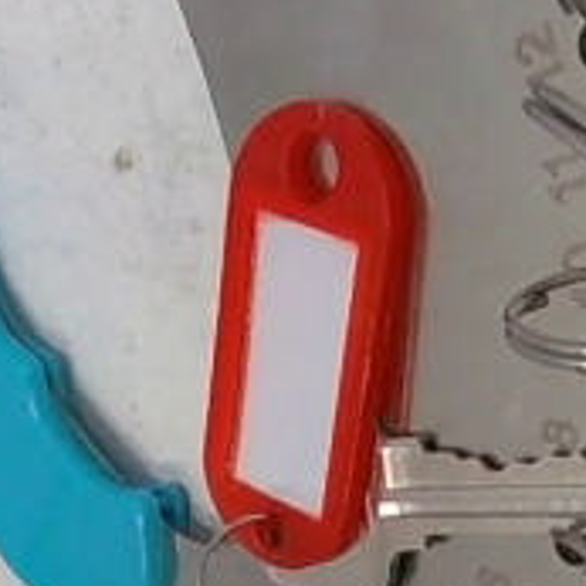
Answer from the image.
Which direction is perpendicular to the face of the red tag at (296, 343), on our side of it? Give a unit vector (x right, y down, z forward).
x=-0.68, y=0.08, z=-0.73
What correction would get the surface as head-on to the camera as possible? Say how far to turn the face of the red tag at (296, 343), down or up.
turn it 8 deg up
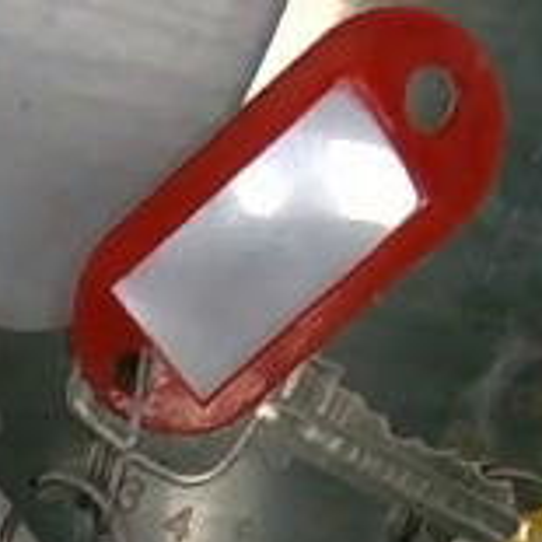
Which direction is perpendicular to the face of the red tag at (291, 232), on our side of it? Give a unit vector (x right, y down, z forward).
x=0.19, y=0.05, z=-0.98
